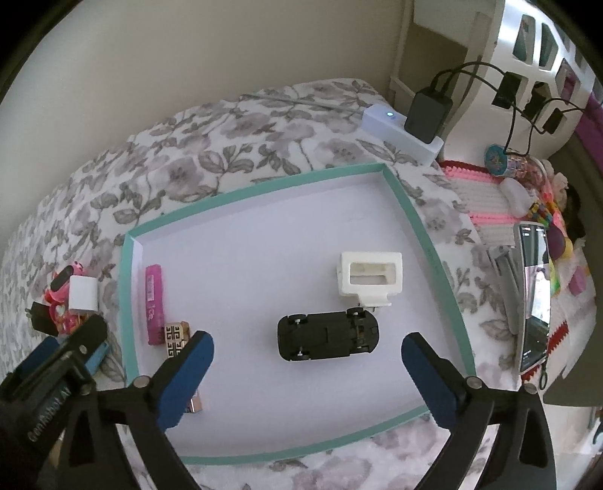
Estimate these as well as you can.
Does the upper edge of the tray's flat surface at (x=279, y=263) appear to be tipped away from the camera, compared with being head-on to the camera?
yes

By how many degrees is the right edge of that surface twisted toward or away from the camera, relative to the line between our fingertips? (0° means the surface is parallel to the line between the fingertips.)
toward by 1°

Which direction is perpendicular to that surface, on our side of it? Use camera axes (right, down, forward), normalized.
x=-0.03, y=-0.44, z=-0.90

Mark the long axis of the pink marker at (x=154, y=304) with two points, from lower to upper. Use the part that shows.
(x=157, y=344) and (x=154, y=264)

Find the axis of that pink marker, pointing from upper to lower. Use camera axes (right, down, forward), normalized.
x=0.21, y=0.88, z=-0.42

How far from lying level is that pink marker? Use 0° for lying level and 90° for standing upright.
1°

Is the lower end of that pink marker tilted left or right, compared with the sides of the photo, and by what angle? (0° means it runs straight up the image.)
right by 2°

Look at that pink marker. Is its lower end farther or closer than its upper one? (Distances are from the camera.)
closer

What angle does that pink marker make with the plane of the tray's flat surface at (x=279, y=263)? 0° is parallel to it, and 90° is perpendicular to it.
1°

